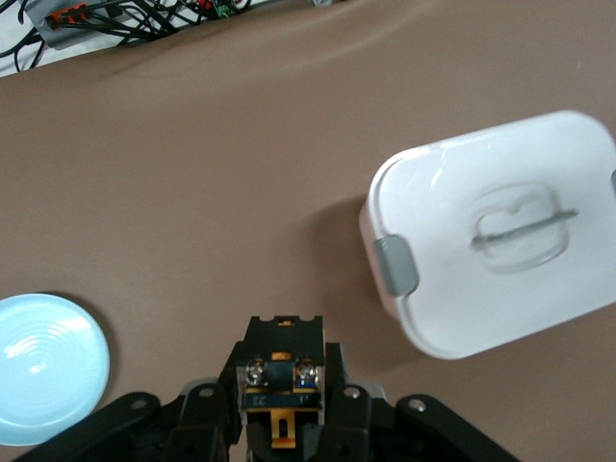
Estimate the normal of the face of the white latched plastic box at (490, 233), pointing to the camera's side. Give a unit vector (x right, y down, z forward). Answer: x=0.14, y=-0.10, z=-0.99
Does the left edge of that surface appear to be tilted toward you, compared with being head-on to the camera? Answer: Yes
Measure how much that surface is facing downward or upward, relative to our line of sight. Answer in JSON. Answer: {"direction": "up", "degrees": 6}
